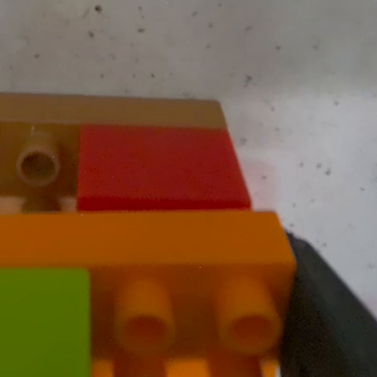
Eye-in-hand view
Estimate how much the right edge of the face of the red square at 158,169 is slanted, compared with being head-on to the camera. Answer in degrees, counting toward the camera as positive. -7
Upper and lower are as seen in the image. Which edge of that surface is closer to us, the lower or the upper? Lower
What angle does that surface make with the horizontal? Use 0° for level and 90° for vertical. 88°
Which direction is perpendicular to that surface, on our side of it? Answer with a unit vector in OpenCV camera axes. (0.11, -0.72, -0.69)
